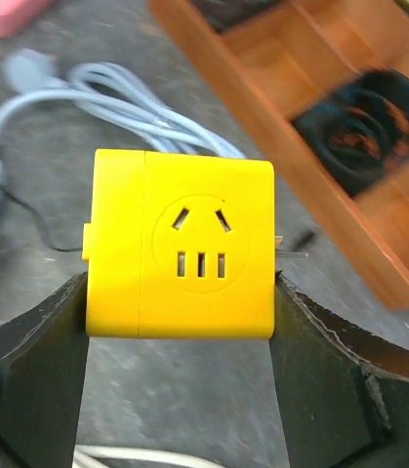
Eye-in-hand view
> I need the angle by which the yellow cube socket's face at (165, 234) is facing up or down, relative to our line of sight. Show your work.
Normal (right, down, forward): [0.20, -0.16, -0.97]
Result: up by 9 deg
